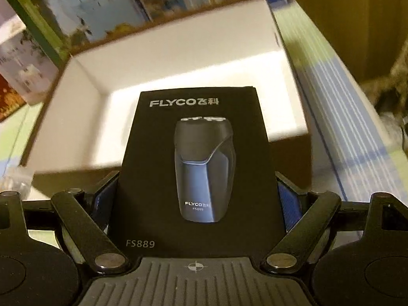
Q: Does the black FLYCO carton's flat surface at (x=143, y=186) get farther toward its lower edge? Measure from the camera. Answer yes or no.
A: No
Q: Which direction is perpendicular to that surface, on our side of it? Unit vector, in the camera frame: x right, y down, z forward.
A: (-0.06, -0.55, -0.83)
